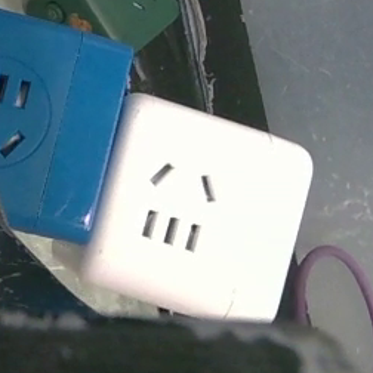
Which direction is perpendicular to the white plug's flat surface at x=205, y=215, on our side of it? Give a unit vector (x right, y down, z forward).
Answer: x=0.36, y=0.05, z=-0.93
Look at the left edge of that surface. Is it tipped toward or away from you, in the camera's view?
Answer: Toward.
